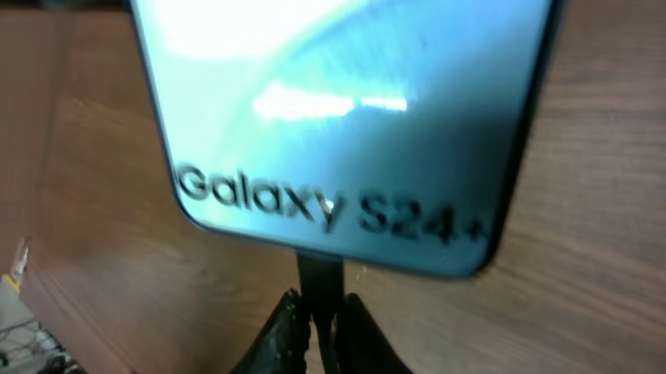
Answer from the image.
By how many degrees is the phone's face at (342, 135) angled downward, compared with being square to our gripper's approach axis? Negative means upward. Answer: -2
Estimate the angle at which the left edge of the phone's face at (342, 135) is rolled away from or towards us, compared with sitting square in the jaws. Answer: 15° away
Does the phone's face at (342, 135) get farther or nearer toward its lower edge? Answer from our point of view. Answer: Farther
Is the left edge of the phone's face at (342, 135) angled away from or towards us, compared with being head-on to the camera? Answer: Away
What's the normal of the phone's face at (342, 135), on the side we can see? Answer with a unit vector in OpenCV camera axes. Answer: x=-0.25, y=0.38, z=-0.89
